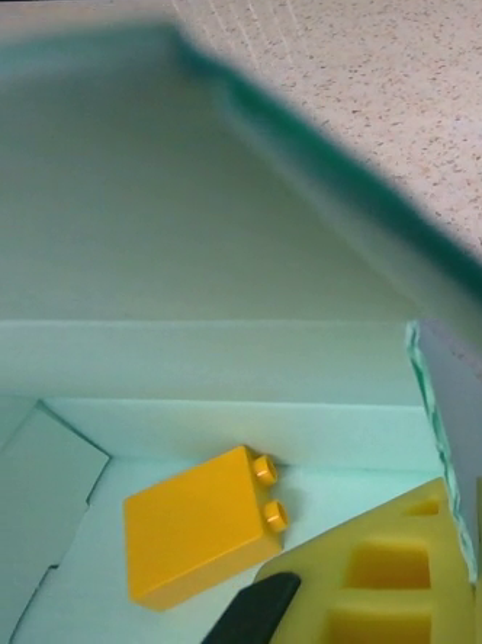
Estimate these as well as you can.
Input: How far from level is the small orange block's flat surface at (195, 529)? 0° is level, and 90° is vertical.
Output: 6 deg
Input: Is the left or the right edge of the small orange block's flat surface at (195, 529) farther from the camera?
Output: Left
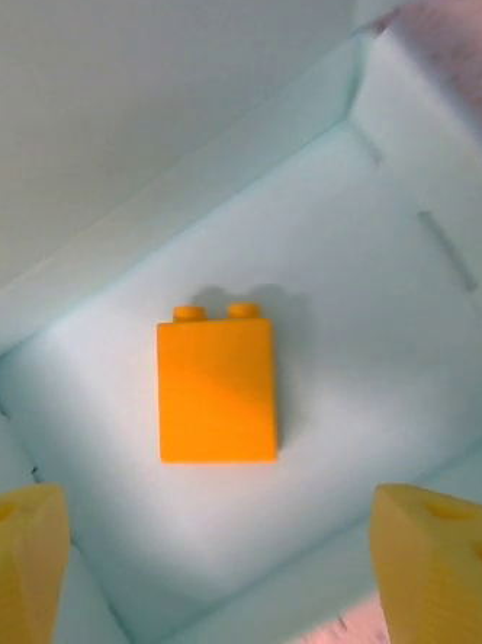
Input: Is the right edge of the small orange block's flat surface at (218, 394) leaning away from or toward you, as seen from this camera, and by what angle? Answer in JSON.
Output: {"direction": "toward", "degrees": 6}
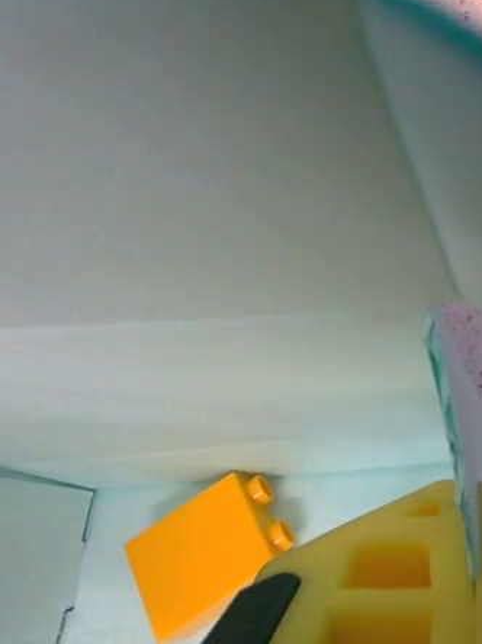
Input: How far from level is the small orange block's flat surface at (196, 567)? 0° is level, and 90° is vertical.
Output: 7 deg
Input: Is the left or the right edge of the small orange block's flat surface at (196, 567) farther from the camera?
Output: Left
